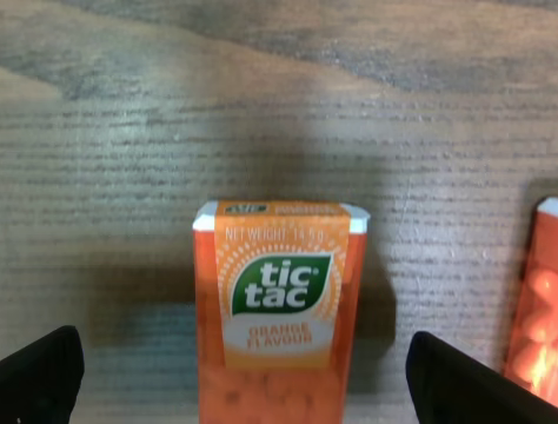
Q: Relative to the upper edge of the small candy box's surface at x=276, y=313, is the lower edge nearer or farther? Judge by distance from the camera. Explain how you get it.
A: Normal (right, down, forward): x=0.09, y=0.26, z=-0.96
Result: farther
